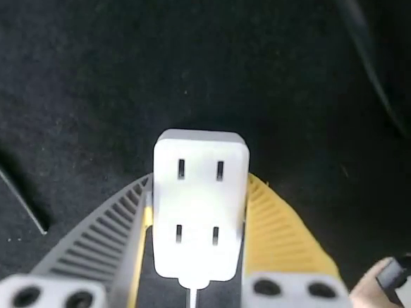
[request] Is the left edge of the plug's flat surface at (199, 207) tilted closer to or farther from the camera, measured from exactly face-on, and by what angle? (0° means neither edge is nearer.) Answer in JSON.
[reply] {"direction": "farther", "degrees": 2}
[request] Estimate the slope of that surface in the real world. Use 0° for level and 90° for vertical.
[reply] 4 deg
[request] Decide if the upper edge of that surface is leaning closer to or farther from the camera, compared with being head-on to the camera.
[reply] closer
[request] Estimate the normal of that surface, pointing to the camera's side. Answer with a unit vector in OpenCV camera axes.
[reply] (-0.01, 0.36, -0.93)
